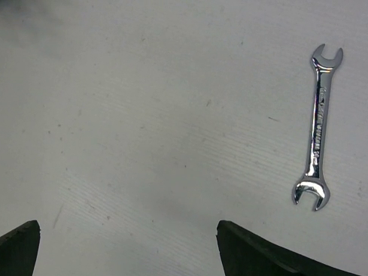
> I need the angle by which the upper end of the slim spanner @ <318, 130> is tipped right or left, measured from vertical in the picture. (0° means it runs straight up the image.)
7 degrees right
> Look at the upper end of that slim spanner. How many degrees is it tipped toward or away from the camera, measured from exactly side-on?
12 degrees away from the camera
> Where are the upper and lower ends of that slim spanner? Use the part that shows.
<328, 44> and <309, 209>
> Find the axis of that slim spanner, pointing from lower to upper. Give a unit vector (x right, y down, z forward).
x=0.10, y=-0.98, z=0.15
